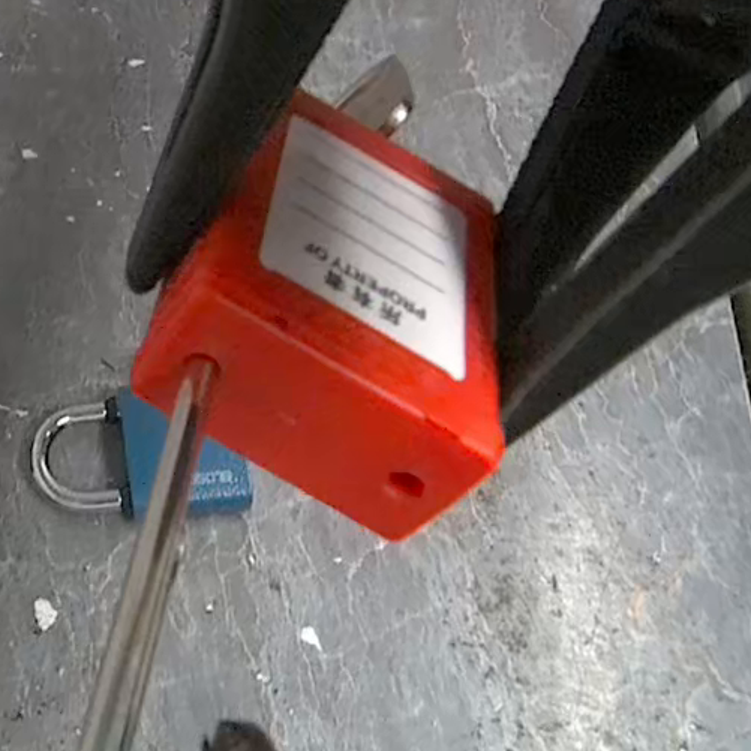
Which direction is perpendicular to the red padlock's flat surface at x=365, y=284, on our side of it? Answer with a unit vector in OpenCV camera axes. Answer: x=0.57, y=-0.54, z=-0.61
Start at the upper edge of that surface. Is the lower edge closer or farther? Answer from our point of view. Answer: closer
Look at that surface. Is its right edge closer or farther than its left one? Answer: farther
